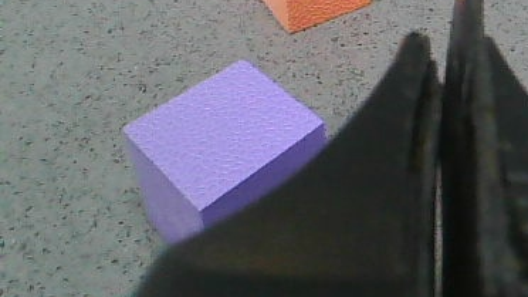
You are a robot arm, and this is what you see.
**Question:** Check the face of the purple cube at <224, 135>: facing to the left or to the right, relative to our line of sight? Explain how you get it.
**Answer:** Normal (right, down, forward): x=-0.13, y=-0.67, z=-0.73
Result: to the left

